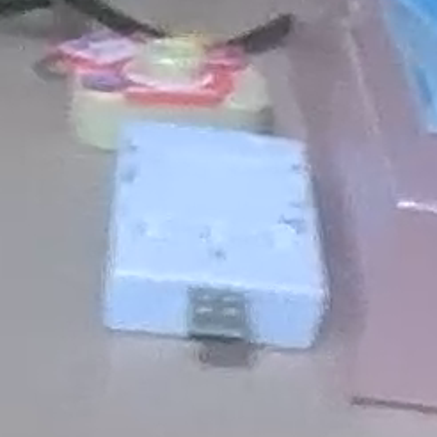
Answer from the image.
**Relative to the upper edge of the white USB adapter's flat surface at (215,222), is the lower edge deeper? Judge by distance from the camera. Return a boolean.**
False

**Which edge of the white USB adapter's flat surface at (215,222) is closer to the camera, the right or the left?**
Left.

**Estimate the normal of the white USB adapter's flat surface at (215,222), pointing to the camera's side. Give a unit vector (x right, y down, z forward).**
(0.14, -0.85, -0.51)

